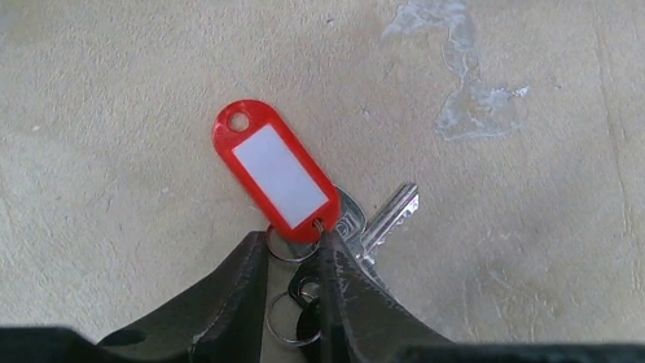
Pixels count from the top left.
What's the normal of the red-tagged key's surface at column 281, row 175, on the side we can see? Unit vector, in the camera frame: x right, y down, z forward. x=0.12, y=-0.15, z=-0.98
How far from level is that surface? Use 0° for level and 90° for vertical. 7 degrees
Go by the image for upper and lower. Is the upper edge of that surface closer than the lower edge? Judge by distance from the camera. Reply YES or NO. NO
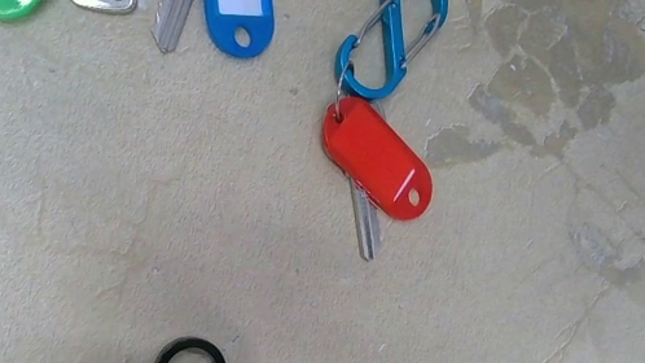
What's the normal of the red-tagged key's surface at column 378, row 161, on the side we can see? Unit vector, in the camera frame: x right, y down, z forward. x=0.49, y=-0.08, z=-0.87
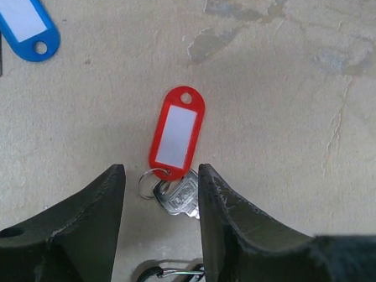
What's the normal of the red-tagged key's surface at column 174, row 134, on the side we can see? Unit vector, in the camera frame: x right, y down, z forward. x=0.26, y=-0.01, z=-0.96
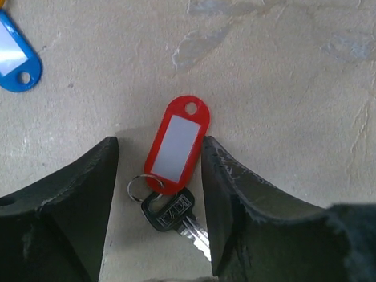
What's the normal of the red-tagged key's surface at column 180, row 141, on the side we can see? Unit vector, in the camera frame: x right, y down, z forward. x=0.06, y=0.15, z=-0.99
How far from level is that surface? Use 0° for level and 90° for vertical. 0 degrees
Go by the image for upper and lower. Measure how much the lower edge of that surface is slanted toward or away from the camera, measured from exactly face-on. Away by 9 degrees
